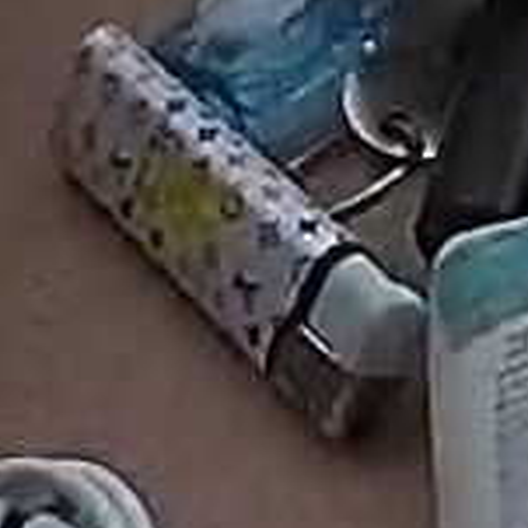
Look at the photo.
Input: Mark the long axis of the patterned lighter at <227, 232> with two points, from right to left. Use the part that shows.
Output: <400, 392> and <56, 69>
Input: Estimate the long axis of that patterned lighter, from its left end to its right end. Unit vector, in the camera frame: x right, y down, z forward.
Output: (0.55, 0.51, -0.66)
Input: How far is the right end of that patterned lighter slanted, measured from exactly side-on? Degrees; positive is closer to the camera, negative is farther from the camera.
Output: 44
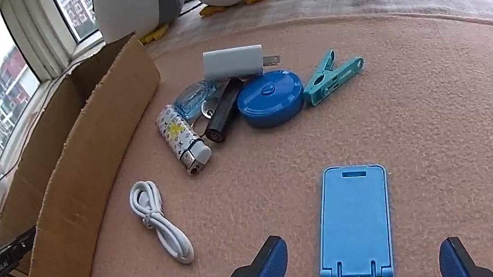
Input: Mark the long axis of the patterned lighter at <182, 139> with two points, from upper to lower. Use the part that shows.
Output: <162, 109> and <203, 168>
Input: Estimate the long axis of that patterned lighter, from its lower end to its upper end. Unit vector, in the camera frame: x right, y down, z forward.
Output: (-0.54, -0.50, 0.68)
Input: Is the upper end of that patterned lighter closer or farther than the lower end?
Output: Farther.
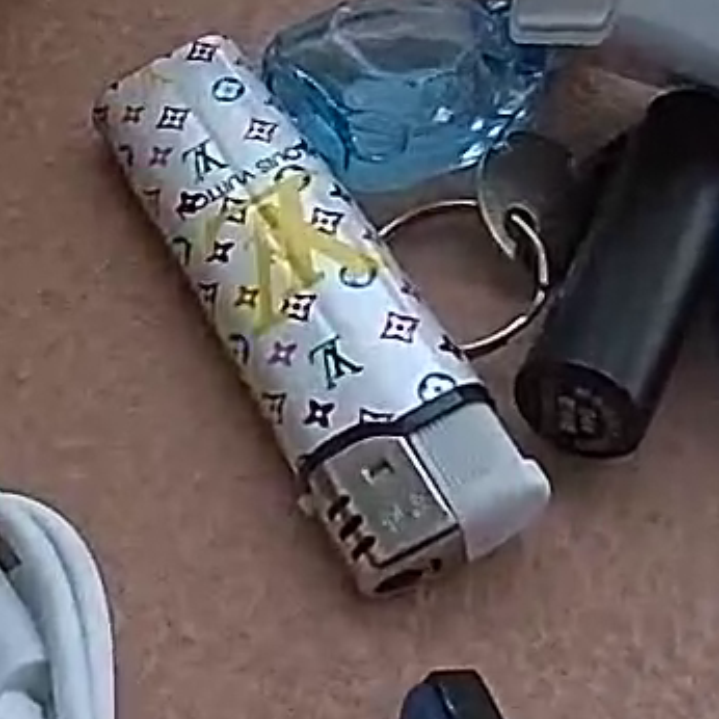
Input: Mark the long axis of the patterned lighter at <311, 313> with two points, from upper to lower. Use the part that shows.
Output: <143, 65> and <472, 565>
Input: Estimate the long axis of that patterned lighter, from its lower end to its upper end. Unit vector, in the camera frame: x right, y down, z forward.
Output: (-0.48, -0.73, 0.49)
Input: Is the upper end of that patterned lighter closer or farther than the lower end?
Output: Farther.
